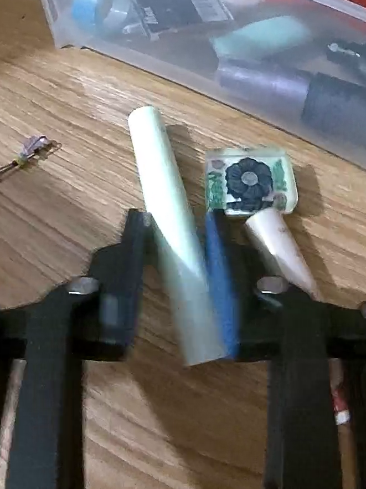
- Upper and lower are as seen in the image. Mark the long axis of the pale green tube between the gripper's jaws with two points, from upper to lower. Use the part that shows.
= (142, 107) and (209, 360)
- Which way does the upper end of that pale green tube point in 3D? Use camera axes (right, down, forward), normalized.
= (-0.24, -0.90, 0.36)
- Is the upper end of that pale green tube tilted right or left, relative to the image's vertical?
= left
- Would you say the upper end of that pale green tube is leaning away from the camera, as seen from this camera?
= yep
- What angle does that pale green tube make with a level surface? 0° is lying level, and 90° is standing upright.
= 1 degree
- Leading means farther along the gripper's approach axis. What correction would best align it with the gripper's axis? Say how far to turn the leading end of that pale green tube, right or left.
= turn it right by 16 degrees
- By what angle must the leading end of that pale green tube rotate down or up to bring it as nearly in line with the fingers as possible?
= turn it down by 35 degrees
